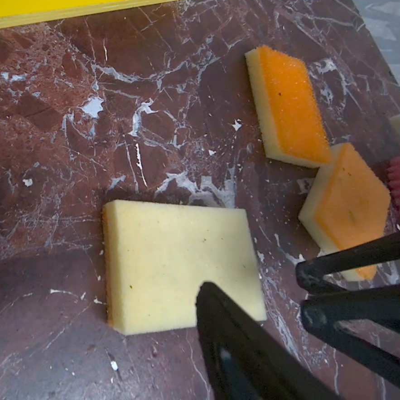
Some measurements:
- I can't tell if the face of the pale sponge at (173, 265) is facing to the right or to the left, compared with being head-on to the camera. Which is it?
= to the right
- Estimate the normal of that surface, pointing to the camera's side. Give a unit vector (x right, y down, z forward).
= (0.71, -0.18, -0.68)
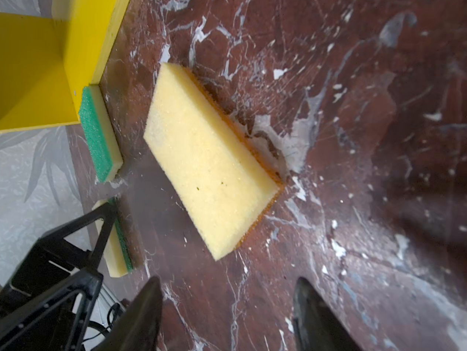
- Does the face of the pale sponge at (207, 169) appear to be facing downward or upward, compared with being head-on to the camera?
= downward
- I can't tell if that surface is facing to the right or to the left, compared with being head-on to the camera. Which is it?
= to the left
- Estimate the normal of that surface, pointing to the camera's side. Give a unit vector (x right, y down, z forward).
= (-0.70, 0.24, -0.67)
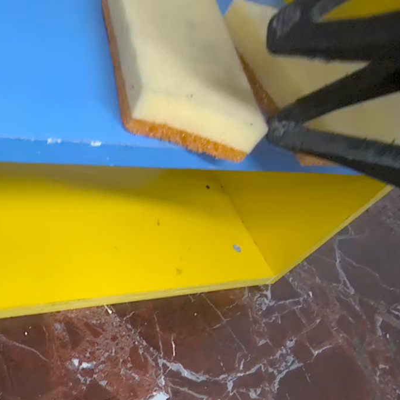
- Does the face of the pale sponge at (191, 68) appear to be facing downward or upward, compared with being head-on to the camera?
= upward
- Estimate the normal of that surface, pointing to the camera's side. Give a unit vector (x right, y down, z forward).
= (0.54, -0.66, -0.52)
